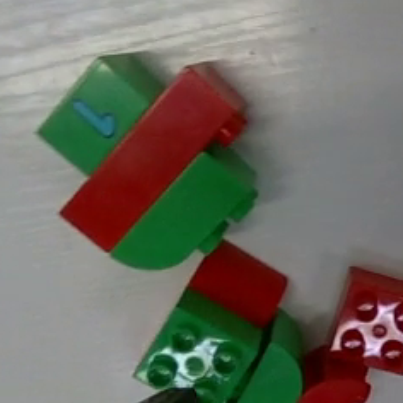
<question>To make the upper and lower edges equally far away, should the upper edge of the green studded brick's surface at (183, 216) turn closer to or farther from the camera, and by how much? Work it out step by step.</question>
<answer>Normal (right, down, forward): [-0.13, 0.25, -0.96]
Result: Turn it 16° farther from the camera</answer>
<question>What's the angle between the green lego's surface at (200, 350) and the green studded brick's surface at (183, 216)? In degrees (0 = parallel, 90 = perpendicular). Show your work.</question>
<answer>Normal (right, down, forward): [-0.13, 0.14, -0.98]
Other normal: [-0.13, 0.25, -0.96]
Result: 7°</answer>
